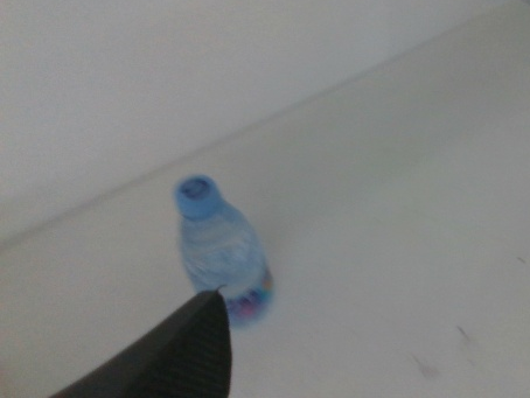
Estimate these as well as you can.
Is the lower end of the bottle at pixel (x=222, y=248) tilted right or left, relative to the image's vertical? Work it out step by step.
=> Ends: lower (x=261, y=317); upper (x=183, y=179)
Result: Right.
